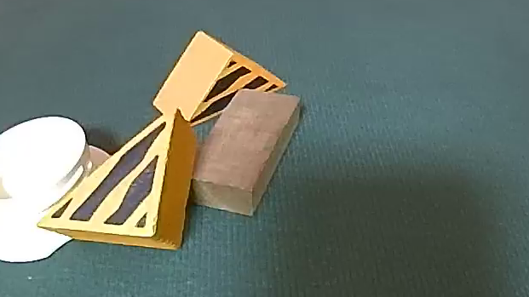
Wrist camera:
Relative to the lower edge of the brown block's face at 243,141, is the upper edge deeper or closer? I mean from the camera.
deeper
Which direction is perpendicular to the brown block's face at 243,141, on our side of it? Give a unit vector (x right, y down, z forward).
x=-0.04, y=-0.77, z=-0.64
